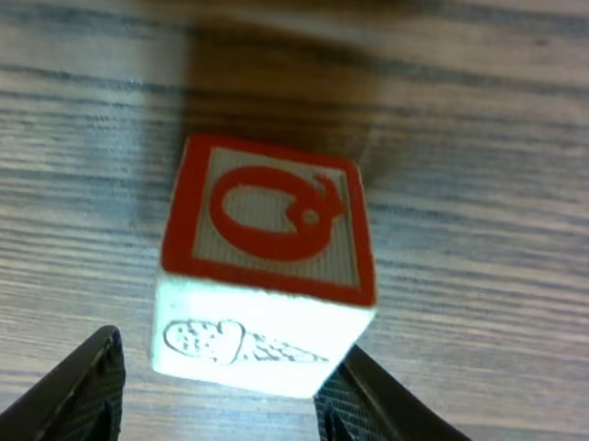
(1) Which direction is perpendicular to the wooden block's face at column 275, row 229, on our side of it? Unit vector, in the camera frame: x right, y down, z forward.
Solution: (0.24, -0.57, -0.79)
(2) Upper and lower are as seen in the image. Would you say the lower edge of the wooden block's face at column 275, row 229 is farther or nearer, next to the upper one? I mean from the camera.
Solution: Nearer.
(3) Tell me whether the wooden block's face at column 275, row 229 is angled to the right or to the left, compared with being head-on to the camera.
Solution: Right.
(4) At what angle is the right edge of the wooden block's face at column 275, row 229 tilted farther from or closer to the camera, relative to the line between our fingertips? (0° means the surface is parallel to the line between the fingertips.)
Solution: 6 deg farther.
